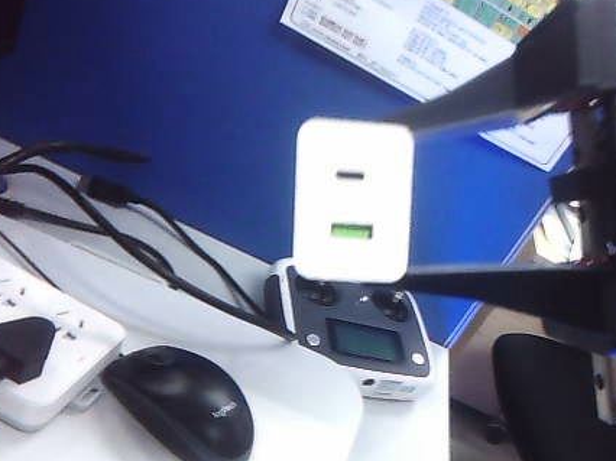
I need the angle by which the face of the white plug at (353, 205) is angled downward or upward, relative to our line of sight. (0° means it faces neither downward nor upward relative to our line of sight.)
Up by 6 degrees
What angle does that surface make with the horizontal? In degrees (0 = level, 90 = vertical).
60 degrees
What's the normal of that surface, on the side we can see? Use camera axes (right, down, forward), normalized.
(-0.02, -0.06, -1.00)
